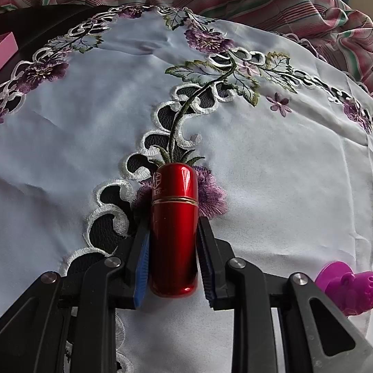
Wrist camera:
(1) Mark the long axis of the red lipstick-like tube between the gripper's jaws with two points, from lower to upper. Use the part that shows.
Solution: (x=173, y=297) and (x=175, y=163)
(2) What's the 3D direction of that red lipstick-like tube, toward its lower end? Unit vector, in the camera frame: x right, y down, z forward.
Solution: [-0.01, 0.98, -0.20]
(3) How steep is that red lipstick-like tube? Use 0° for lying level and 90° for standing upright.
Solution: 12°.
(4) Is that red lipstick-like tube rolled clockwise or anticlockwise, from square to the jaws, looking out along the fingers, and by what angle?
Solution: Clockwise by 1°.
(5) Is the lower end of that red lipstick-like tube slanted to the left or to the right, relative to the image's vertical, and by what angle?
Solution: Left by 1°.
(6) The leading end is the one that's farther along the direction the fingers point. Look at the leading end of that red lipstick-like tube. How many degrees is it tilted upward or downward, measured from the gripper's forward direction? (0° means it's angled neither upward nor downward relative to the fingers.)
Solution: Up by 58°.
